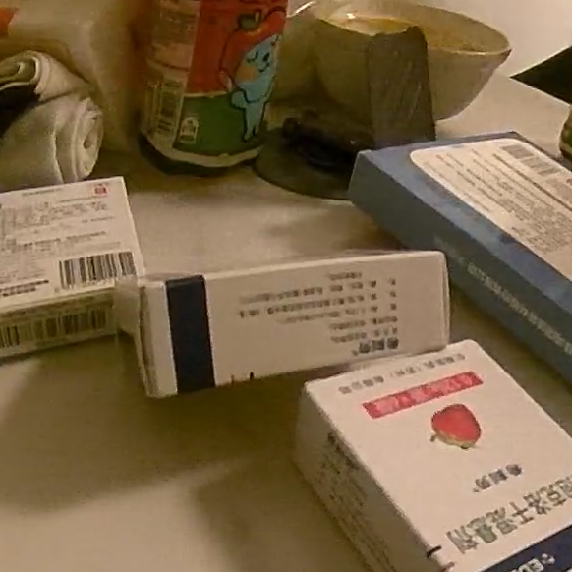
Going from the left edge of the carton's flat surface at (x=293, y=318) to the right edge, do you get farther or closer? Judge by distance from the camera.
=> Farther
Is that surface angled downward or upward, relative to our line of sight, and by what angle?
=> Down by 6 deg
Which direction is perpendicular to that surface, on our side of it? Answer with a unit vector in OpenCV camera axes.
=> x=0.33, y=0.06, z=-0.94
